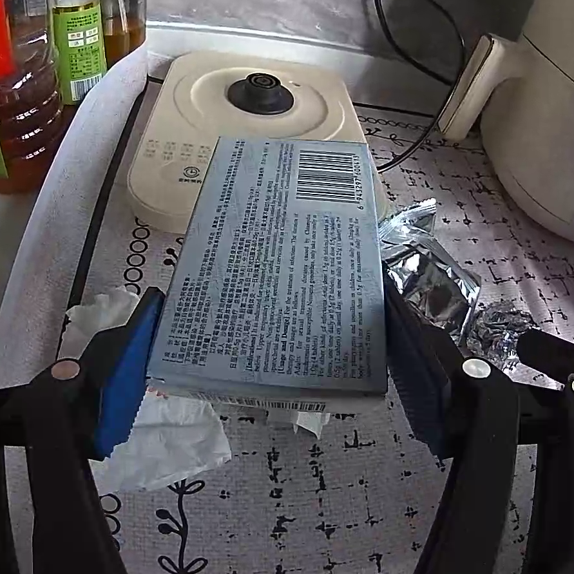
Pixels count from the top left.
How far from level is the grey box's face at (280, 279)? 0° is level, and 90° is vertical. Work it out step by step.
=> Normal (right, down, forward): [0.03, -0.53, -0.85]
Up: [0.19, -0.54, -0.82]
Result: 10 degrees
